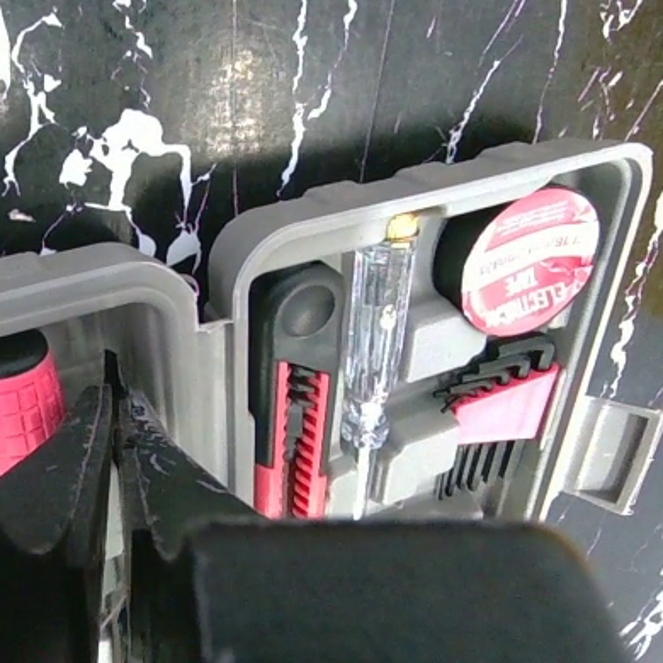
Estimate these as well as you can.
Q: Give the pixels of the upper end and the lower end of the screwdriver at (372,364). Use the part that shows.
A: (389,212) and (354,517)
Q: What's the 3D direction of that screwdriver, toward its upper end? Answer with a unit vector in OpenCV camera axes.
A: (0.06, -0.84, -0.54)
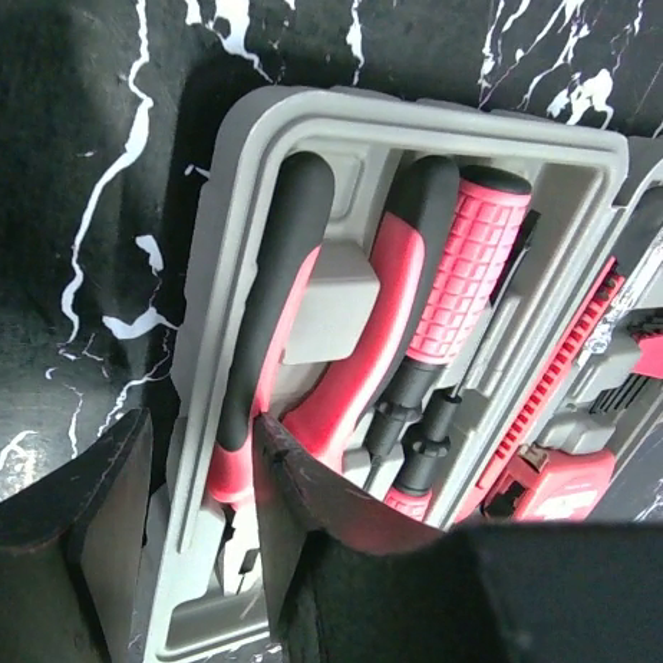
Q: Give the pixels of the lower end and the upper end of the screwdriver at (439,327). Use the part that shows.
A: (370,465) and (516,174)
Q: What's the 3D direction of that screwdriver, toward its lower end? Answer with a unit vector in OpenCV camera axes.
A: (-0.30, 0.82, 0.49)
